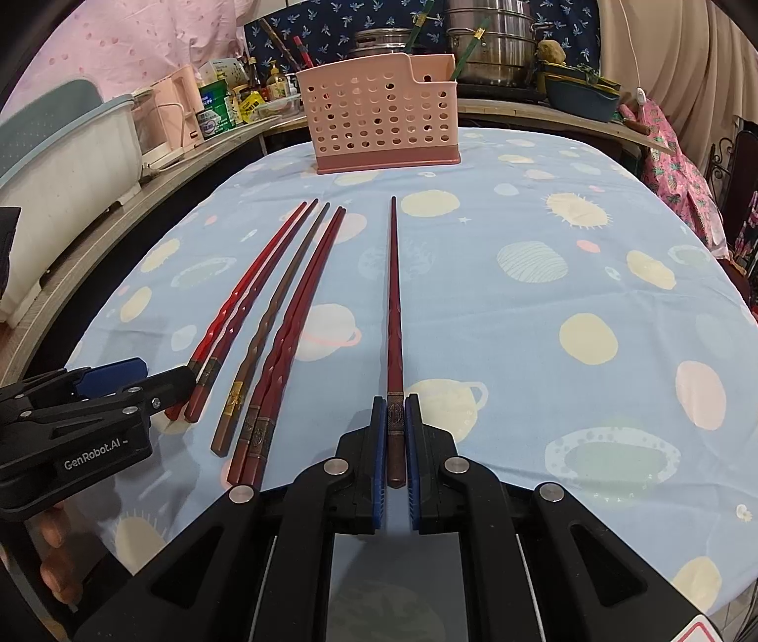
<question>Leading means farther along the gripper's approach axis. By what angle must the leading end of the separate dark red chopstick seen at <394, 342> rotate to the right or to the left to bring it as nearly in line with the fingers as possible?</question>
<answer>Turn it 1 degree right</answer>
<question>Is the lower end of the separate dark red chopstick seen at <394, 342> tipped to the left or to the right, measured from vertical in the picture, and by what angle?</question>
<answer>1 degree right</answer>
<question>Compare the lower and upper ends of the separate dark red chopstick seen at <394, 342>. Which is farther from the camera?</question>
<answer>Upper</answer>
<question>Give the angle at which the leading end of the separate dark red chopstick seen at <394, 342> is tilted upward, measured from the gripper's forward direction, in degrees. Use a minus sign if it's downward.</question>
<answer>31</answer>
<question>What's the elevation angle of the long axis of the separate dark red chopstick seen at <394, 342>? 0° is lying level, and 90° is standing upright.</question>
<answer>3 degrees</answer>
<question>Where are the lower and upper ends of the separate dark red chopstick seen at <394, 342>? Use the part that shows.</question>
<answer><397, 488> and <392, 196></answer>
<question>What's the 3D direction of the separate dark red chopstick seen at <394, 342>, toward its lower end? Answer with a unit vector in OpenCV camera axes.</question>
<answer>(-0.03, 0.69, -0.72)</answer>
